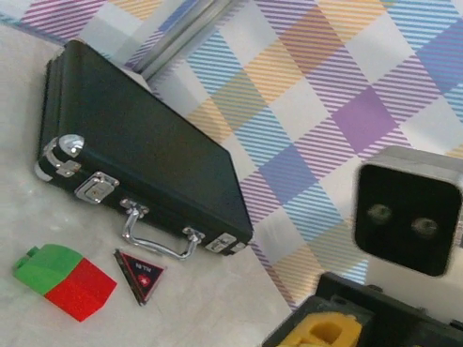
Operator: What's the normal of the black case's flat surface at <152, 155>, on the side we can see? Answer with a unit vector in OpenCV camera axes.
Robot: x=0.75, y=-0.56, z=-0.36
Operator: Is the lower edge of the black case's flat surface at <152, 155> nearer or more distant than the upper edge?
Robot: nearer
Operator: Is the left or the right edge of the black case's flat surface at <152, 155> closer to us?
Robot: the left edge
